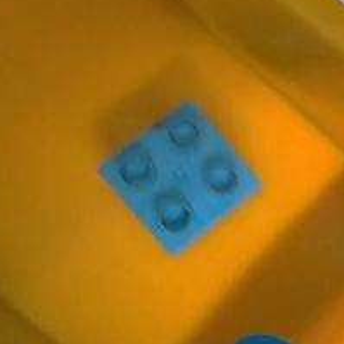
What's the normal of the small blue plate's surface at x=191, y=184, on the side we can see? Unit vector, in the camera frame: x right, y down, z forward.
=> x=-0.11, y=-0.08, z=-0.99
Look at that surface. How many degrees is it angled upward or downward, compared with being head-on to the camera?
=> Upward by 4°.
